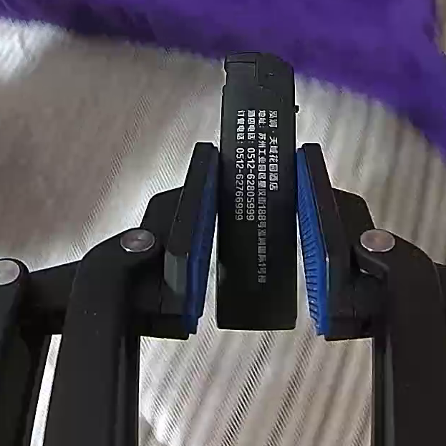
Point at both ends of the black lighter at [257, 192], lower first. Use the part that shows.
[253, 330] and [260, 53]
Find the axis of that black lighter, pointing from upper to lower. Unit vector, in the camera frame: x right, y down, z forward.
[-0.05, 1.00, -0.08]
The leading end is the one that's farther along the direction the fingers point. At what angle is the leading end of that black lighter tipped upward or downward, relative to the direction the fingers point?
47 degrees upward
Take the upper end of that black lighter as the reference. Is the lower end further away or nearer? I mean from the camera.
Nearer
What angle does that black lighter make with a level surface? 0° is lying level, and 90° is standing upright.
9 degrees
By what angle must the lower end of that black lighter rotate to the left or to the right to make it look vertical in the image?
Turn it 1 degree to the right
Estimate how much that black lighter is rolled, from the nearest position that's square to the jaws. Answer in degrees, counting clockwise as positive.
2
